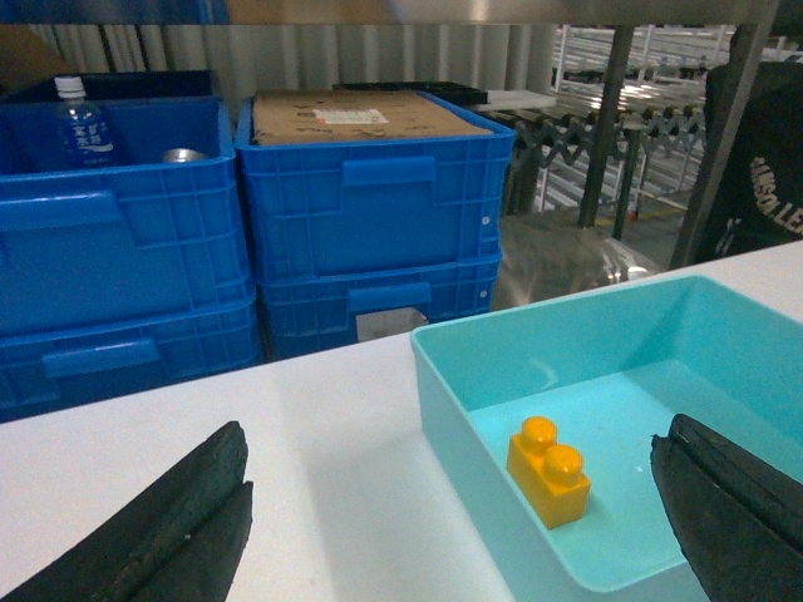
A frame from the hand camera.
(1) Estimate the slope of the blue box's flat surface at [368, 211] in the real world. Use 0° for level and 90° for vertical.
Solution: 89°.
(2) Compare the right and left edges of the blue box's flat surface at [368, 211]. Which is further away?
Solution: Right.
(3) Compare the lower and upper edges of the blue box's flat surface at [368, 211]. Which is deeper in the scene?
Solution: Lower.
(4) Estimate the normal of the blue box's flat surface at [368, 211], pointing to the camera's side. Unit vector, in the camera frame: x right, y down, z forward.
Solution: [0.27, 0.49, -0.83]
